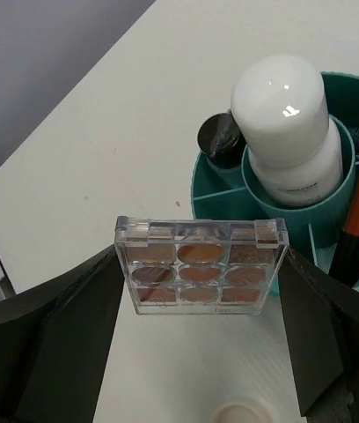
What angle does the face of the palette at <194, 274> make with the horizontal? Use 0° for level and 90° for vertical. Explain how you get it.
Normal (right, down, forward): (-0.03, 0.76, -0.64)
Up: (-0.45, -0.31, -0.84)
Result: 71 degrees
